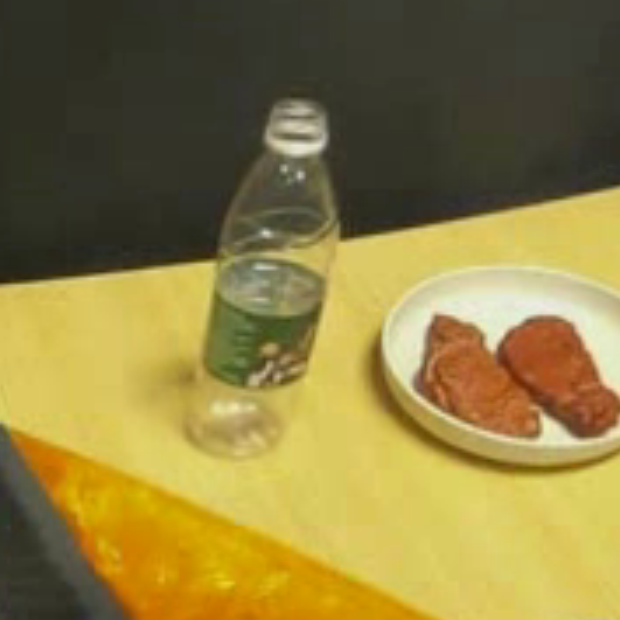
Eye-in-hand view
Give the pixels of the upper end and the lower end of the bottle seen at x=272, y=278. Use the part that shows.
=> x=303, y=99 and x=227, y=455
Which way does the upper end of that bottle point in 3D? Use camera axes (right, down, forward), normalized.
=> [0.17, -0.87, -0.47]
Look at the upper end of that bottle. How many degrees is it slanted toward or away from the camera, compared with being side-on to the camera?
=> 27° toward.
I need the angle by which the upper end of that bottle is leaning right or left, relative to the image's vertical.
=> 12° right.
